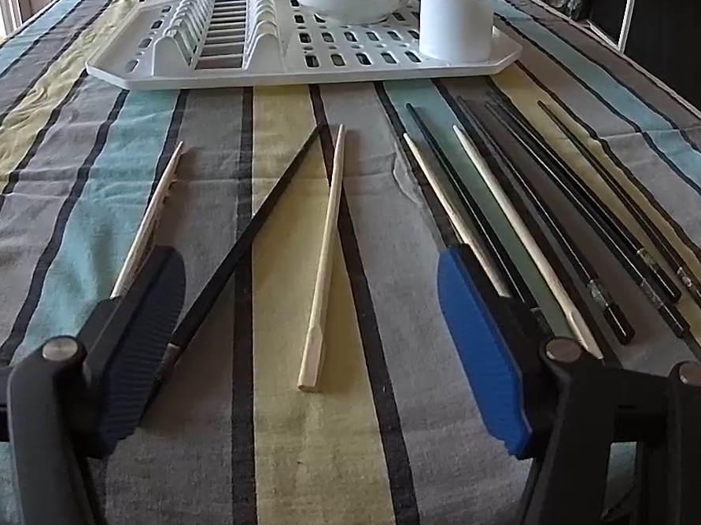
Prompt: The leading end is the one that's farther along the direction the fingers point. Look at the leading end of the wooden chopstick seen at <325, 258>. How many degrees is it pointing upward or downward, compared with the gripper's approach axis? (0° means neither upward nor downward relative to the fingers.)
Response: Up by 14°

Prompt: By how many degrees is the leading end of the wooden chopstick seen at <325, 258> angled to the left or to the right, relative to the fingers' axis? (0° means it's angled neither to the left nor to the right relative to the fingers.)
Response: Right by 8°

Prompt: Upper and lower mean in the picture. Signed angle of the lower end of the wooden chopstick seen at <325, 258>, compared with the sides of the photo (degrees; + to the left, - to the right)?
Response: 8

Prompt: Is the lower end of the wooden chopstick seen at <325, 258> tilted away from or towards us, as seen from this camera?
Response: Towards

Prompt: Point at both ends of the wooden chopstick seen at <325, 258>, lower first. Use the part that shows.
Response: <306, 391> and <343, 124>

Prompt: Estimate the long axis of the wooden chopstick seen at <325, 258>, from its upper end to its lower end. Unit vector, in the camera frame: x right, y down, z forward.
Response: (-0.05, 0.71, -0.70)

